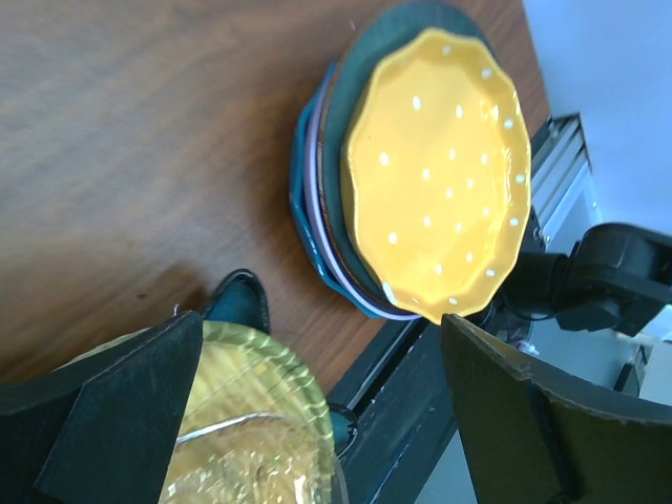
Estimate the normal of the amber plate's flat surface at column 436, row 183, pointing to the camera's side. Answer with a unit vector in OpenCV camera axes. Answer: [0.58, 0.10, -0.81]
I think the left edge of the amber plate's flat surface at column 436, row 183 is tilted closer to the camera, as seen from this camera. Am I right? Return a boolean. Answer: true
